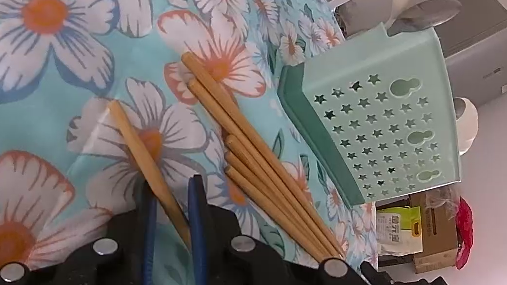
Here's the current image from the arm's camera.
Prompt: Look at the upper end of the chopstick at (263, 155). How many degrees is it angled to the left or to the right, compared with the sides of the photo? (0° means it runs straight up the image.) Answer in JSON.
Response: {"direction": "left", "degrees": 39}

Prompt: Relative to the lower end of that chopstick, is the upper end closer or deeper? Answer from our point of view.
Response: Closer.

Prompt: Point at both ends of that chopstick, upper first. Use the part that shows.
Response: (180, 57) and (341, 256)

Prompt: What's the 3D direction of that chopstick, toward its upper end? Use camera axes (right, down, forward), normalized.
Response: [-0.56, -0.66, -0.50]

